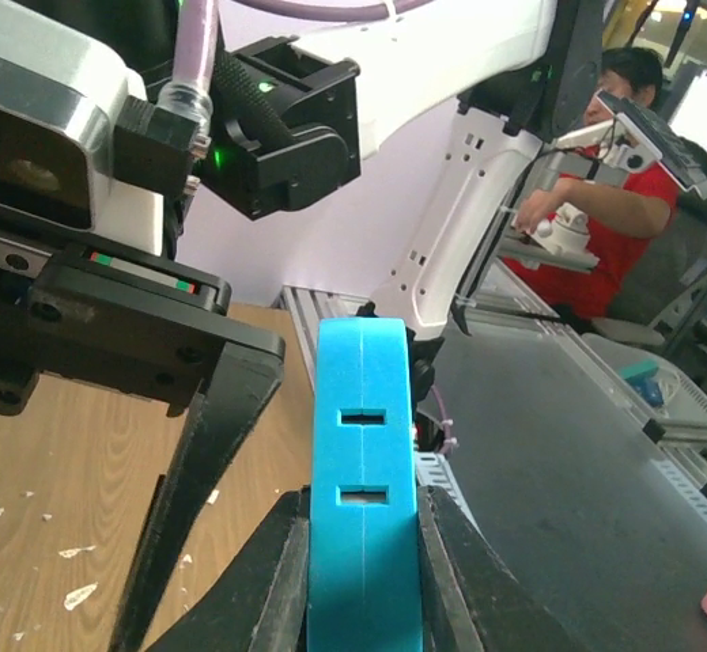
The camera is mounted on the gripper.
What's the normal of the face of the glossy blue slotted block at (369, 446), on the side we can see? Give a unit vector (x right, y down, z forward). [-0.01, -0.54, -0.84]
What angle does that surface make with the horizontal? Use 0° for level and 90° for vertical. 33 degrees
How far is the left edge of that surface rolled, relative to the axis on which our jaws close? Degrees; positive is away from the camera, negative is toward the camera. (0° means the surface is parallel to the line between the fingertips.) -1
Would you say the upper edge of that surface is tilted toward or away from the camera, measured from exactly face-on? away from the camera
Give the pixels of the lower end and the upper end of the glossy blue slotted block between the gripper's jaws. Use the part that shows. (364, 651) and (364, 318)
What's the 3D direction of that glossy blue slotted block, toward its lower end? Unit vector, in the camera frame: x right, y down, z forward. [-0.01, 0.85, -0.52]
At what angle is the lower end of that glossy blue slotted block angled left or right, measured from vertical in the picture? 0 degrees
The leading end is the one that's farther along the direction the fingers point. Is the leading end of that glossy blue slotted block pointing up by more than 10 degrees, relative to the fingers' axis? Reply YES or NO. YES
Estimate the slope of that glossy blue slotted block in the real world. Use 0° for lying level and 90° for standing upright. 27 degrees
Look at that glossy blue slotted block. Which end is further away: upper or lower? the upper end
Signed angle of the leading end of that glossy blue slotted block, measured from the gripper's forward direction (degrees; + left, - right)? -1
